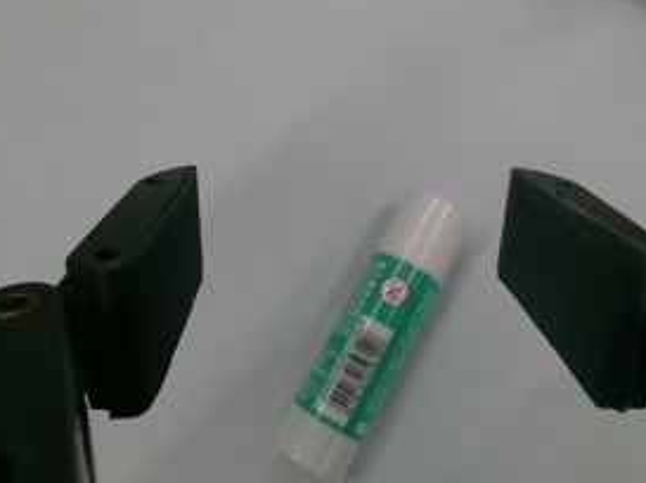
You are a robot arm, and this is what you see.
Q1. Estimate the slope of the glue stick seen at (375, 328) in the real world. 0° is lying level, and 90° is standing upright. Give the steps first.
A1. Ends: upper (442, 199); lower (302, 467)
Axis, lower to upper (right, down, forward): x=0.49, y=-0.85, z=0.18
Up: x=-0.10, y=-0.26, z=-0.96
Result: 0 degrees

